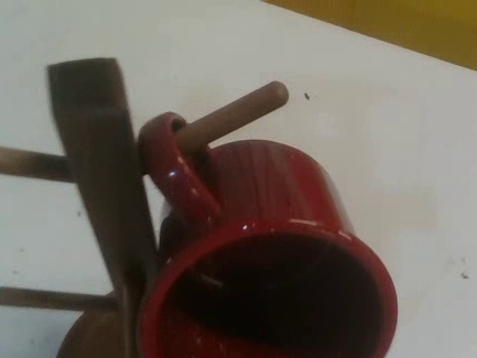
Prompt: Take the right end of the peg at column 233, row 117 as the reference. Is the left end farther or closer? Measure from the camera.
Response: Farther

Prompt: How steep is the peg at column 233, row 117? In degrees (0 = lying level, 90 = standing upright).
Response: 28°

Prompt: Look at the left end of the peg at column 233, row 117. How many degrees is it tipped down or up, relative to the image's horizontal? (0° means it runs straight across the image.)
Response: 28° down

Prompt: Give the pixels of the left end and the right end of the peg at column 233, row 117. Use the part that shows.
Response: column 179, row 146 and column 286, row 88

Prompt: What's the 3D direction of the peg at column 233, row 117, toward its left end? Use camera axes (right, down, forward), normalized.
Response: [-0.86, 0.46, 0.23]

